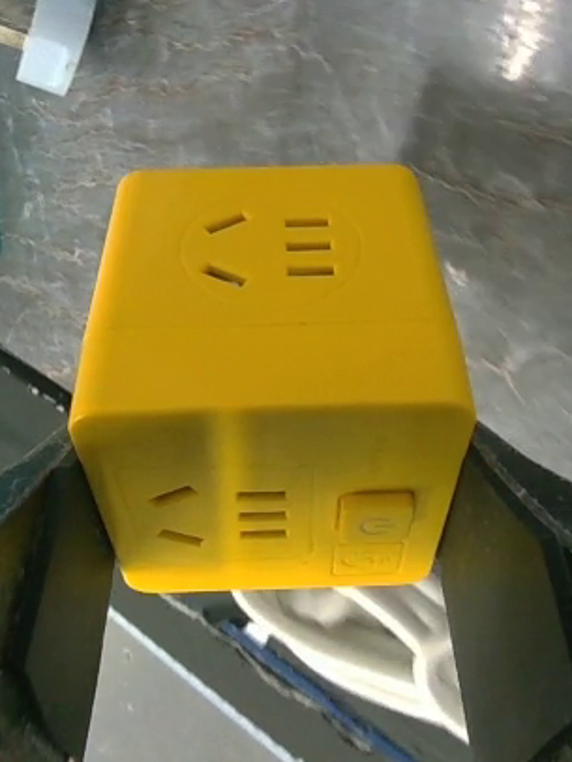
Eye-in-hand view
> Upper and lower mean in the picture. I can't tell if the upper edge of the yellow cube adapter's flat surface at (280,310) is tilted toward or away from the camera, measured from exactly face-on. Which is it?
away from the camera
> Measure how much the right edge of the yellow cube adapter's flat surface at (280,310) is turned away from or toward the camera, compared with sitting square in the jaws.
0°
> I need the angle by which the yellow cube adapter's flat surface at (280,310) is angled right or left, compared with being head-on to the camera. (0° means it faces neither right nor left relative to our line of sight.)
1° left
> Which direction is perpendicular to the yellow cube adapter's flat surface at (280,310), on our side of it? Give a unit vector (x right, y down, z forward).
[-0.01, -0.60, -0.80]
